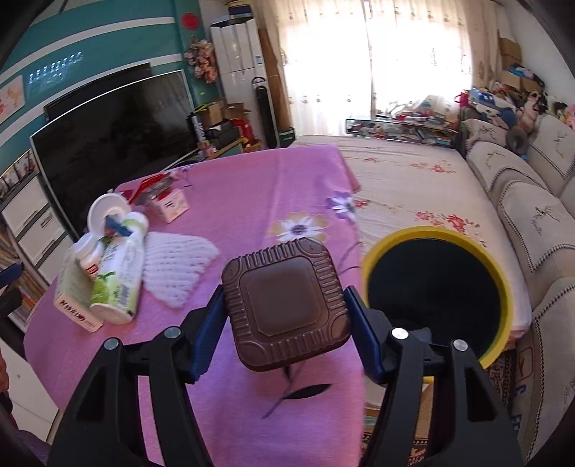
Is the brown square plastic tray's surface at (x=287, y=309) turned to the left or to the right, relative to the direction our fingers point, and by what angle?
4 degrees to the left
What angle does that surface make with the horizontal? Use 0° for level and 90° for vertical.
20 degrees
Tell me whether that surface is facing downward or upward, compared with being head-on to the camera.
upward
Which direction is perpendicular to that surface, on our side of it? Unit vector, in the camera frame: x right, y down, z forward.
[-0.04, -0.50, -0.86]
